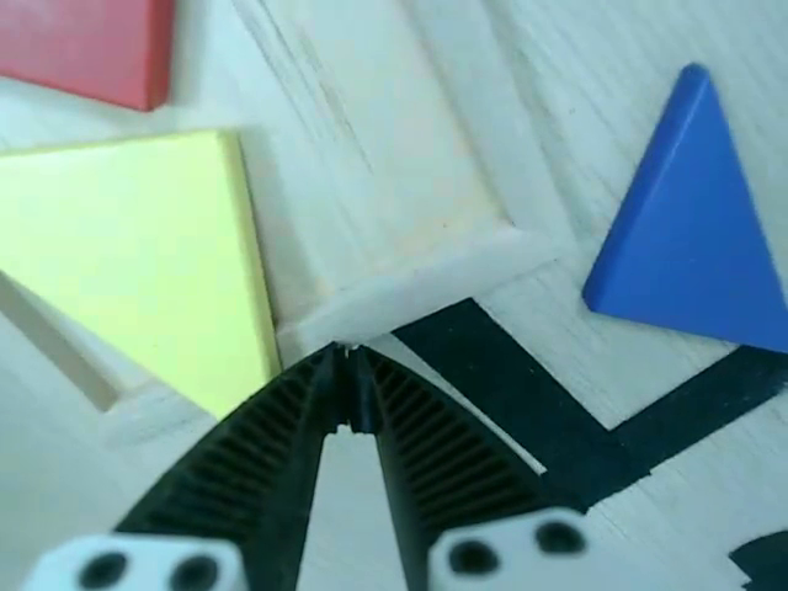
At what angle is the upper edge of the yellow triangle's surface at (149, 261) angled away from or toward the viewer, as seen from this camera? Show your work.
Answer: Normal (right, down, forward): x=-0.06, y=0.46, z=-0.88
Result: Toward by 27 deg.
